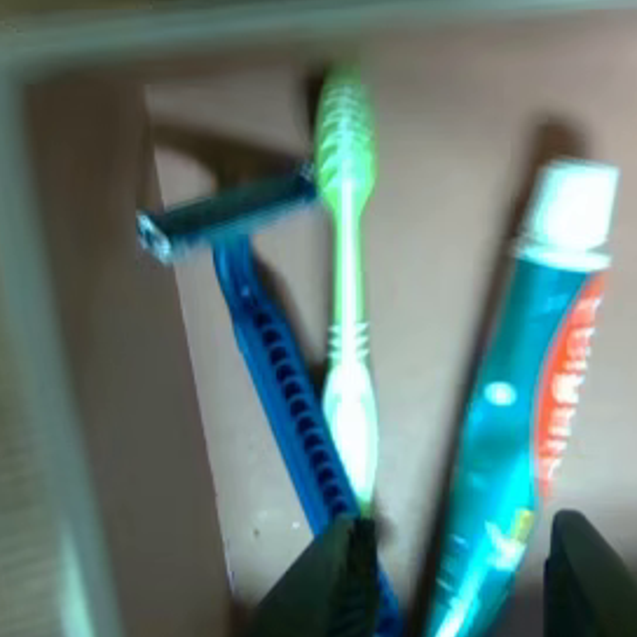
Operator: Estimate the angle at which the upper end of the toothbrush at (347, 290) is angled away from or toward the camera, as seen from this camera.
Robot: toward by 20°
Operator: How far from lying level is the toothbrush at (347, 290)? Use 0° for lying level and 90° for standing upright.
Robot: 6°
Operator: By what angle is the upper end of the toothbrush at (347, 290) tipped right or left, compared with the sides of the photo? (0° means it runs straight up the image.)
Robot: left by 2°
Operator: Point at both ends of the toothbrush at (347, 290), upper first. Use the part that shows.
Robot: (340, 66) and (355, 515)
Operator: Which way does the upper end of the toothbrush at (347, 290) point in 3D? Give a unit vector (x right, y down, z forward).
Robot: (-0.05, -0.94, -0.35)
